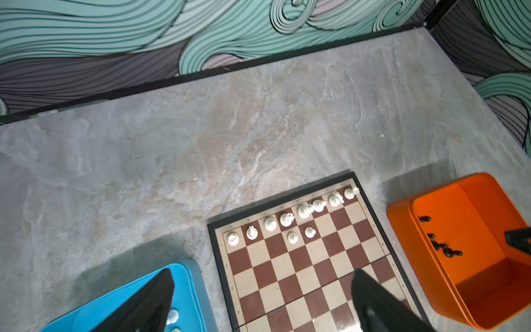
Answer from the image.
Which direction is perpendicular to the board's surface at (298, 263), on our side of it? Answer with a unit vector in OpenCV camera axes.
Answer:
x=0.10, y=-0.36, z=-0.93
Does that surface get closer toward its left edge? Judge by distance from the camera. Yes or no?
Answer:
yes
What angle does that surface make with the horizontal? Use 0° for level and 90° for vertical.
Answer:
0°
